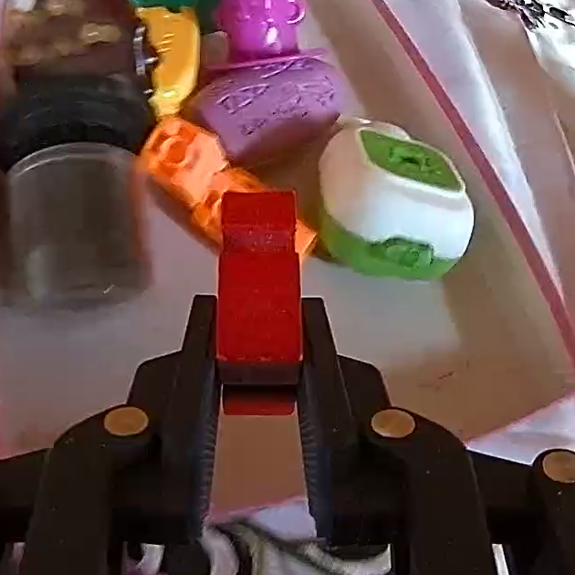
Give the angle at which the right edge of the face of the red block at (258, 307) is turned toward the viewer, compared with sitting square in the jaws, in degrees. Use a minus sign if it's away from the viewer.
-1

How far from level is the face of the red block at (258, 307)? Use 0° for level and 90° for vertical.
11°

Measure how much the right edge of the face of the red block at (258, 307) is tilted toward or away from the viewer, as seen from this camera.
2° away from the viewer

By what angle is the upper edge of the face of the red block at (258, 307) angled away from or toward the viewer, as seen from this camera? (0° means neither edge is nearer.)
24° away from the viewer

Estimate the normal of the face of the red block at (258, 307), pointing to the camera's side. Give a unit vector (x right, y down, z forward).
x=0.08, y=-0.44, z=-0.90

